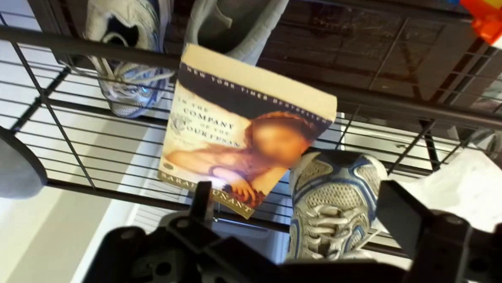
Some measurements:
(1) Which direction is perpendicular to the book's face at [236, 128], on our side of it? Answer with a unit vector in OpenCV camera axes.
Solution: x=-0.14, y=0.77, z=-0.63
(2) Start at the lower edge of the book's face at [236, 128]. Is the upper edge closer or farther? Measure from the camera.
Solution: closer
